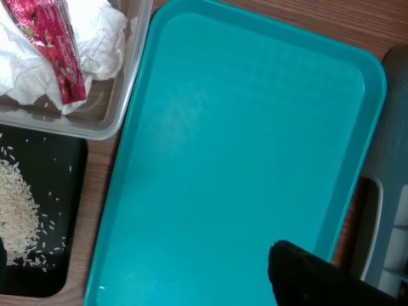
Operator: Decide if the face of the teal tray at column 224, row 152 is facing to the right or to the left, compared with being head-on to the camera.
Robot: Right.
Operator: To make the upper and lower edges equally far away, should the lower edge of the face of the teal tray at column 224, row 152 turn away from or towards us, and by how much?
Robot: Turn it towards us by 8 deg.
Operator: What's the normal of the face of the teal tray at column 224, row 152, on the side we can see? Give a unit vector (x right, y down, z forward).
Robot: (0.35, 0.12, -0.93)
